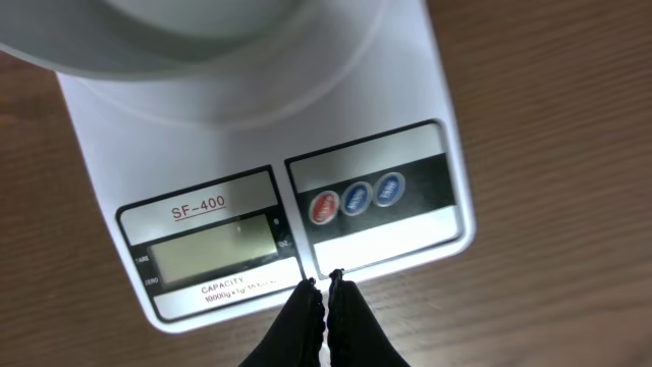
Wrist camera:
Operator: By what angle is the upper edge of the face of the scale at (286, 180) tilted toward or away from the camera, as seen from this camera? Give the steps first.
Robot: Normal (right, down, forward): (0.07, 0.15, -0.99)
Result: Toward the camera by 8°
